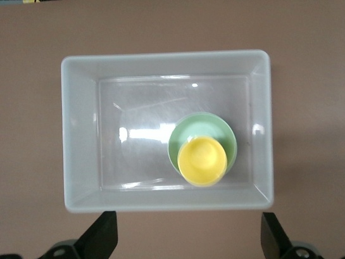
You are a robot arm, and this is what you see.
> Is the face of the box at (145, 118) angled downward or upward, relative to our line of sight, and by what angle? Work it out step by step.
Normal (right, down, forward): (-0.14, -0.01, -0.99)
Result: Up by 3°.
